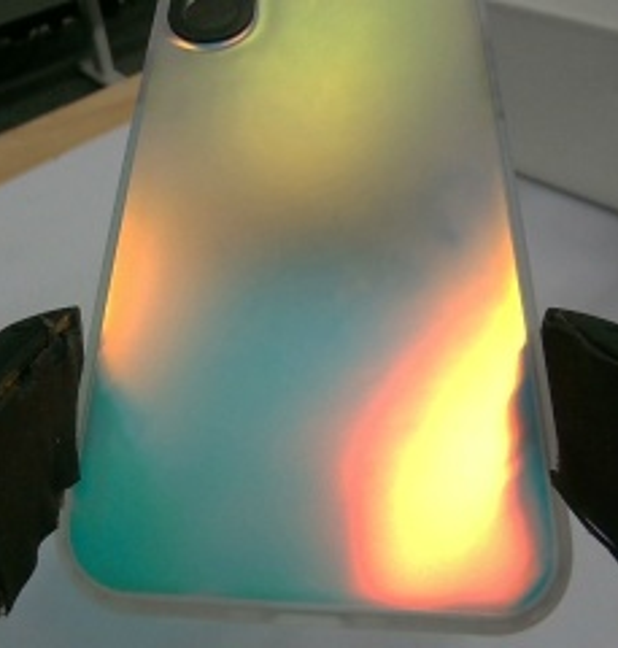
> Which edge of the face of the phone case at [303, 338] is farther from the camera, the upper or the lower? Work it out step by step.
Normal (right, down, forward): x=0.01, y=-0.38, z=-0.93
Result: upper
